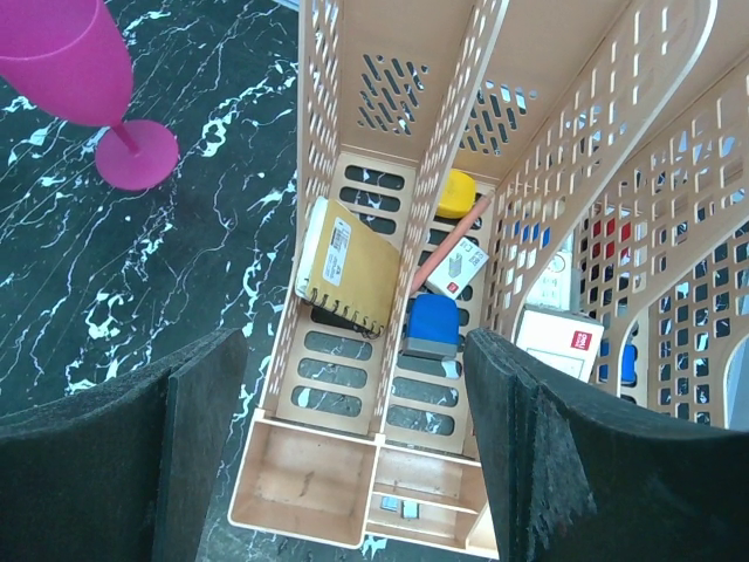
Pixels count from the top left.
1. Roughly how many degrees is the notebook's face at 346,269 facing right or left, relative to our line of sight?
right by 50°
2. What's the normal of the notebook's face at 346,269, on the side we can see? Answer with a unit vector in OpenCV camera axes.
[0.80, -0.04, -0.60]
